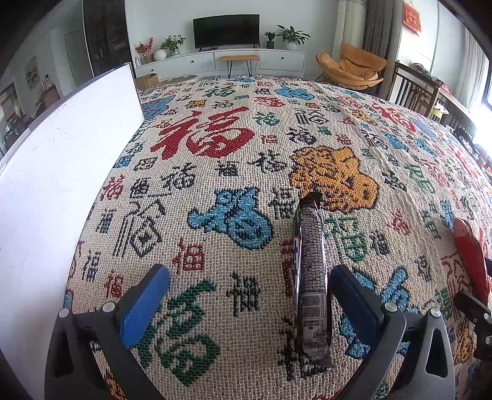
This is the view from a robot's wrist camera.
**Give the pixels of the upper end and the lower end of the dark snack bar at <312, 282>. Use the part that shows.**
<303, 193> and <311, 369>

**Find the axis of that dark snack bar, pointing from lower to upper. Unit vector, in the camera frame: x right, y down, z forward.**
(0.09, -0.75, 0.66)

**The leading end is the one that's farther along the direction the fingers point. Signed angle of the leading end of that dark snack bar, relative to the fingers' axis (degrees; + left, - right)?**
-6

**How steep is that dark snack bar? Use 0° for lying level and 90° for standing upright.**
2 deg

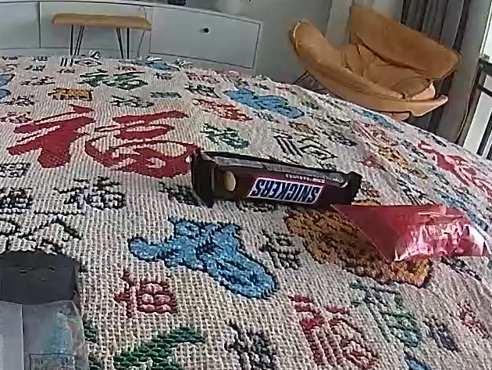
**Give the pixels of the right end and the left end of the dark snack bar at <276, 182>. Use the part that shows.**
<360, 195> and <191, 174>

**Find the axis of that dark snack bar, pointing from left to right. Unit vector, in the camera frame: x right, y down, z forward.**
(0.89, 0.05, 0.45)

